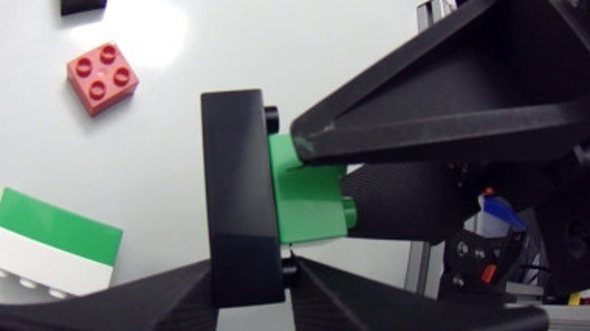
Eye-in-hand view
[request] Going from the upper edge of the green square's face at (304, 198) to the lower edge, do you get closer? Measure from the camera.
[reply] yes
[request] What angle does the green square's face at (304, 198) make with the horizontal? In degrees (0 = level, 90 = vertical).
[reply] 29 degrees
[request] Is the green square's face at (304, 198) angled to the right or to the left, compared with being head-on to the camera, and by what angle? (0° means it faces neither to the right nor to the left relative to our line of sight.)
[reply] 7 degrees right
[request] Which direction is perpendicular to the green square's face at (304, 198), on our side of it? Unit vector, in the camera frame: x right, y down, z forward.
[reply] x=0.10, y=-0.24, z=-0.97
